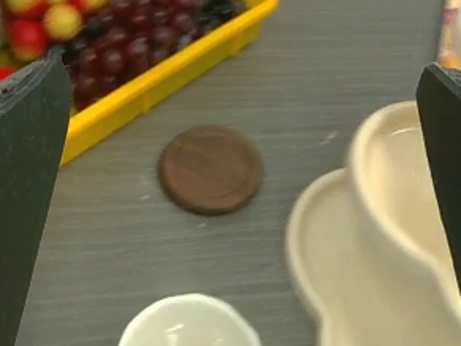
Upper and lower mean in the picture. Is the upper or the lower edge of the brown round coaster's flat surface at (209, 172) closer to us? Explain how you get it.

Normal (right, down, forward): (0.12, -0.55, -0.83)
Result: lower

